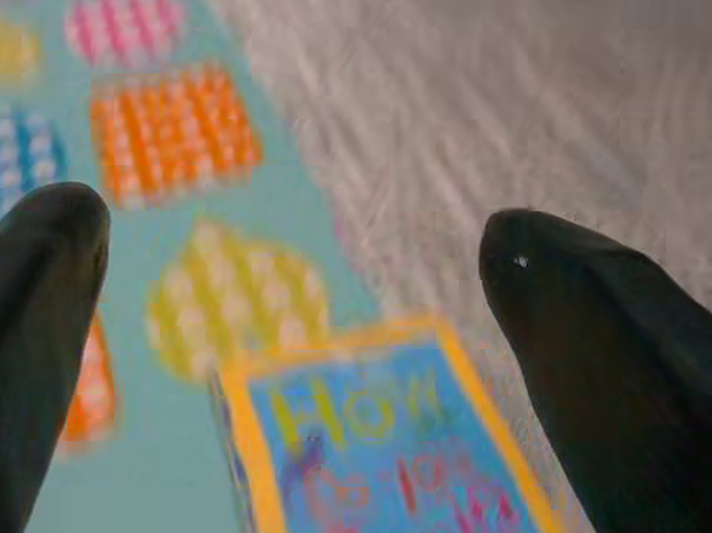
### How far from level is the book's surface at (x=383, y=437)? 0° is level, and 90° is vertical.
3°

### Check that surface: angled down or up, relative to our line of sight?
Up

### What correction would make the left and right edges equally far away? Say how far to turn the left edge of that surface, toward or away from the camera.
Turn it 11° away from the camera

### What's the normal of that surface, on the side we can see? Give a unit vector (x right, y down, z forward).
x=0.14, y=-0.58, z=-0.80

